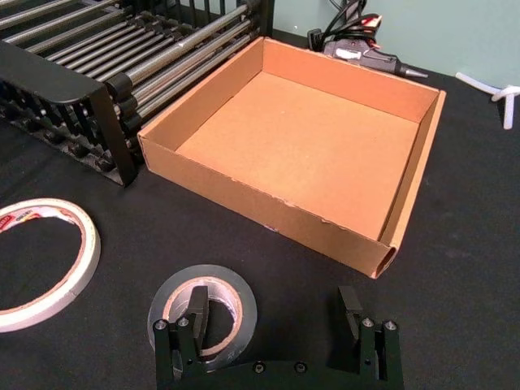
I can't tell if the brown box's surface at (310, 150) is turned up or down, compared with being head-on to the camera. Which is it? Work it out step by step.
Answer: Normal (right, down, forward): x=0.04, y=-0.64, z=-0.77
Result: up
